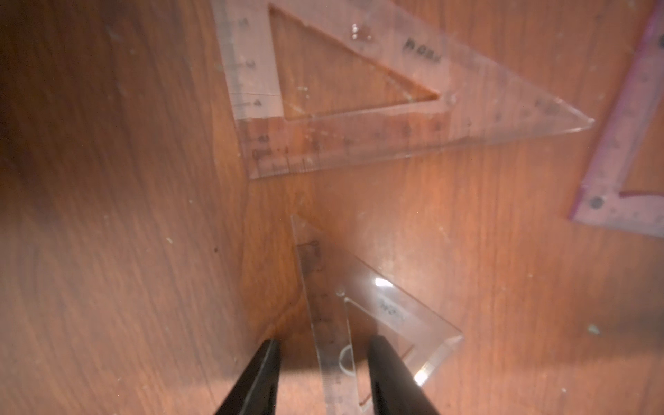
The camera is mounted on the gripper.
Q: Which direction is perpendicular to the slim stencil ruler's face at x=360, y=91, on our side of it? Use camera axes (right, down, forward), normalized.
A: x=0.05, y=0.24, z=-0.97
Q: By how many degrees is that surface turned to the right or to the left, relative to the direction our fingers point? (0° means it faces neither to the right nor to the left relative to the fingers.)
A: right by 2 degrees
